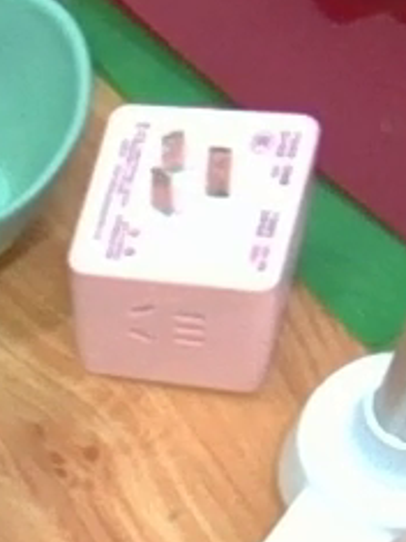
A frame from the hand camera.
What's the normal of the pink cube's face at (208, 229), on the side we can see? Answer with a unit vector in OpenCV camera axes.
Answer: (0.00, -0.55, -0.83)
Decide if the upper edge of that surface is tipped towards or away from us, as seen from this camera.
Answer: away from us
